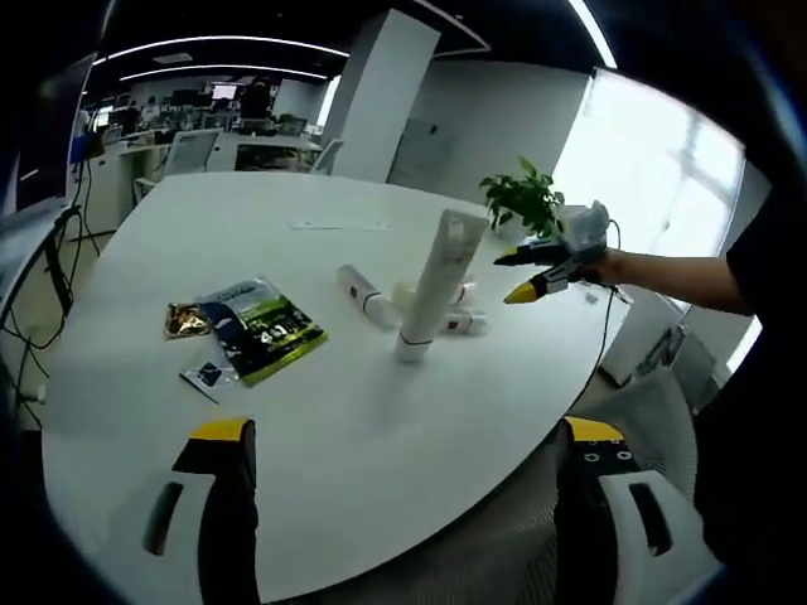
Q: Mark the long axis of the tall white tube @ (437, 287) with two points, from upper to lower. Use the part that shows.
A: (469, 211) and (404, 362)
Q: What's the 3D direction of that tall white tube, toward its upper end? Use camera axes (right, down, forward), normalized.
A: [0.30, -0.80, -0.52]
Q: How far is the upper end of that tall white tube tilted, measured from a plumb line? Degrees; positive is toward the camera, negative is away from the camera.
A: -2
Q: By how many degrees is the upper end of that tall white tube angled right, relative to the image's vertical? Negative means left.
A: 23
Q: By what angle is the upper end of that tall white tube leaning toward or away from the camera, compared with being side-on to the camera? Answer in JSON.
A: {"direction": "toward", "degrees": 28}
